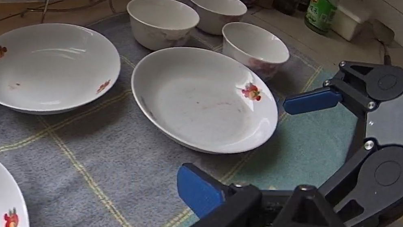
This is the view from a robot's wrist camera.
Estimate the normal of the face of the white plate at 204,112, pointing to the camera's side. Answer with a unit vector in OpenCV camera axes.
(0.28, -0.70, -0.66)
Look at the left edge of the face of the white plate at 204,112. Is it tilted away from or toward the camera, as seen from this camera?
toward
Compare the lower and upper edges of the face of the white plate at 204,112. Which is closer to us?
lower
